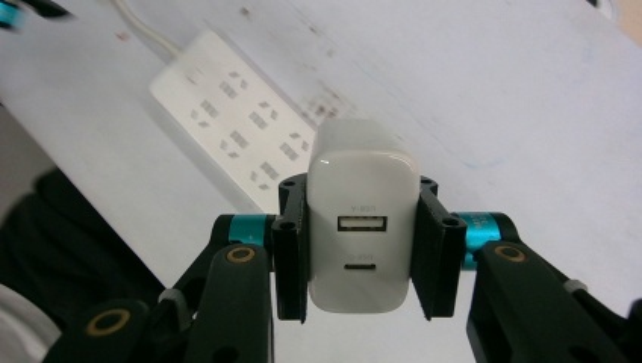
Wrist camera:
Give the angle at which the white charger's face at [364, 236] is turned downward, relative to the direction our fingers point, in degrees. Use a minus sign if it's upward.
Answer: -1
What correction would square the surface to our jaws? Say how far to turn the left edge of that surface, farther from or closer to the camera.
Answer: Turn it closer to the camera by 1°.
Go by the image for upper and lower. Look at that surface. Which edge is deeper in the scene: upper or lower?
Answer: Lower.
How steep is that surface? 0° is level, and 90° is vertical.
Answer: 21°.
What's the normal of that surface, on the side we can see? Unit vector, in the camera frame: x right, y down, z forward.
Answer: x=-0.01, y=0.29, z=-0.96
